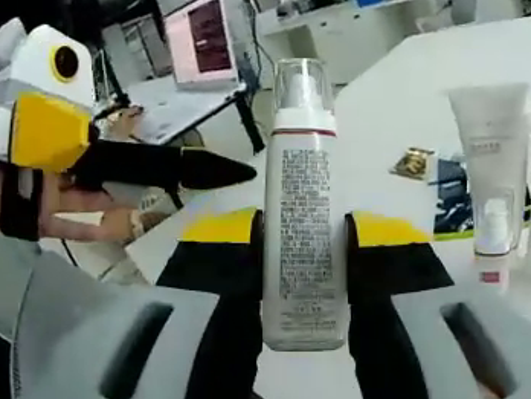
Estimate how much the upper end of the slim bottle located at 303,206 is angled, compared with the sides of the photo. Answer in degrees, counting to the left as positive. 1
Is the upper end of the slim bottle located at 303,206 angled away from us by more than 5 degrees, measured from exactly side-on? yes
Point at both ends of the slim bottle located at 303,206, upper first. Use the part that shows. 302,60 and 305,350
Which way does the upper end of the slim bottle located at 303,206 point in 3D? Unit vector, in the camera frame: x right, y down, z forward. (0.05, -0.94, 0.33)
